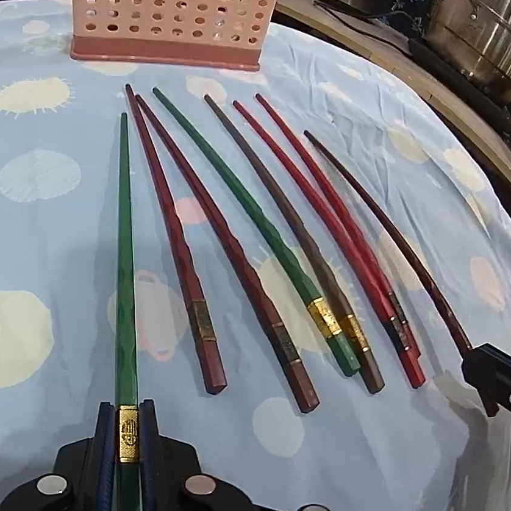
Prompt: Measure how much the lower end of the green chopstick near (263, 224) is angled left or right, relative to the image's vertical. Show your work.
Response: Ends: lower (353, 374); upper (153, 88)
Result: 35° right

